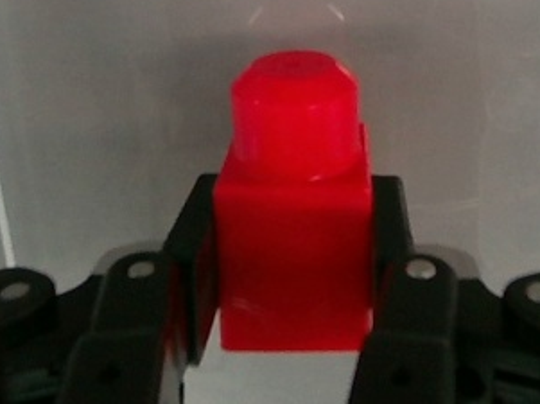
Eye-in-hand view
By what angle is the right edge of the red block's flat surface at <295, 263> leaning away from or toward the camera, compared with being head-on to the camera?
6 deg toward.
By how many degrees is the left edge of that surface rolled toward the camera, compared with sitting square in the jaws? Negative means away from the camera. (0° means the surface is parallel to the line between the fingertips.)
-2
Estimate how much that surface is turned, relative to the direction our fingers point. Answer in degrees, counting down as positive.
5
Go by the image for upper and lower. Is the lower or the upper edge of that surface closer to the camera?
Upper.
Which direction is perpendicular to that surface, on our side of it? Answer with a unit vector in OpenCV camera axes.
[-0.12, 0.46, -0.88]
